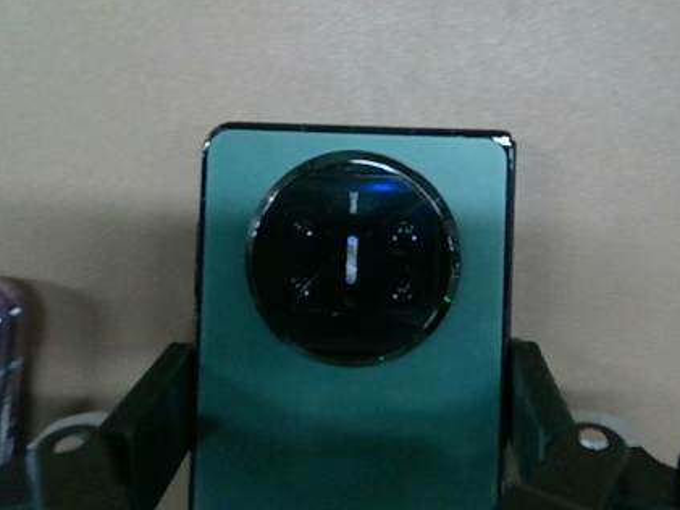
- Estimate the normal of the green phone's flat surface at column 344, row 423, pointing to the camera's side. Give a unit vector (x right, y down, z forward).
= x=-0.06, y=0.23, z=-0.97
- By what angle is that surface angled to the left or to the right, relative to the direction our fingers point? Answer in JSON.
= {"direction": "right", "degrees": 1}
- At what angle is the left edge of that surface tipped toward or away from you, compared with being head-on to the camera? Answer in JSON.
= {"direction": "away", "degrees": 3}
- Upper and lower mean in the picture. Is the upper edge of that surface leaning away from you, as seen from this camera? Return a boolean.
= False
